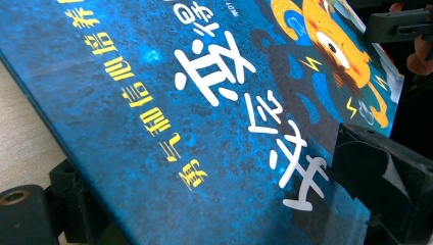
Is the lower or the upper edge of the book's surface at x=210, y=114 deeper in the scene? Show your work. Normal (right, down, forward): [0.48, -0.38, -0.79]
Result: The upper edge.
